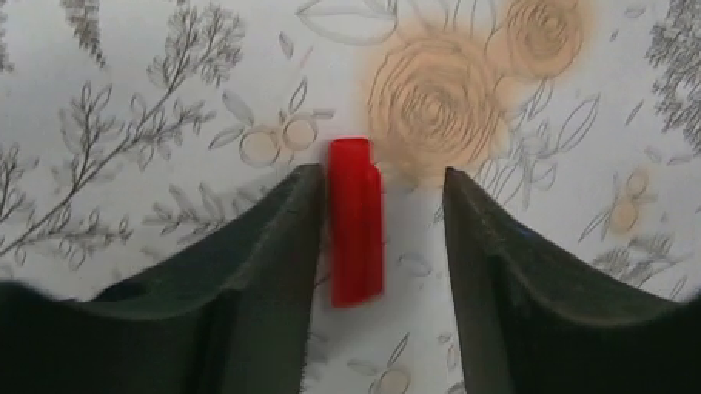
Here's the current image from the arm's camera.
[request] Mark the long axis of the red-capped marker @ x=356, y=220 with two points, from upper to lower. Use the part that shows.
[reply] x=352, y=138 and x=360, y=305
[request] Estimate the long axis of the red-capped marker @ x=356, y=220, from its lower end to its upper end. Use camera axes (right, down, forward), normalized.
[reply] x=-0.05, y=-0.98, z=-0.19
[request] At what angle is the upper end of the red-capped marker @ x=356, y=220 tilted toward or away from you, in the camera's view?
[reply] 14° toward.
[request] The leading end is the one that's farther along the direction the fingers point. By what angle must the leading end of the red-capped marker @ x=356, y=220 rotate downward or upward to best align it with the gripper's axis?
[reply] Turn it 43° down.
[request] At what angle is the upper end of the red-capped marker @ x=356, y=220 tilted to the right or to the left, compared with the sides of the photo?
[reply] 3° left.
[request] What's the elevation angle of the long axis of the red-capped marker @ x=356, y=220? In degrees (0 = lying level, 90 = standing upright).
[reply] 3°.
